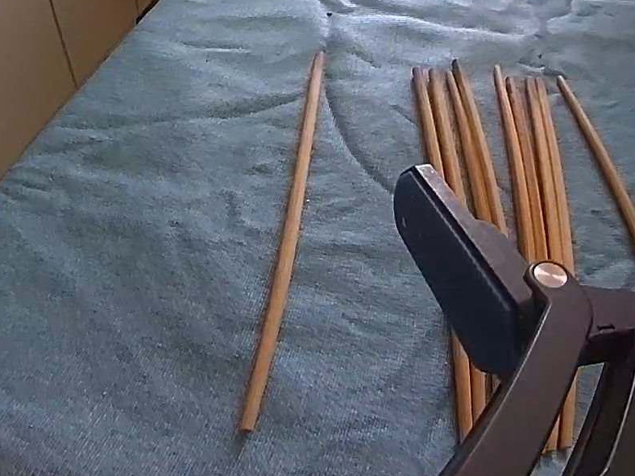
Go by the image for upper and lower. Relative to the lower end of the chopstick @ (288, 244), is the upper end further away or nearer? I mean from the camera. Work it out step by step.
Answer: Ends: upper (317, 51); lower (244, 431)
Axis, lower to upper (right, down, forward): [0.10, -0.84, 0.53]
Result: further away
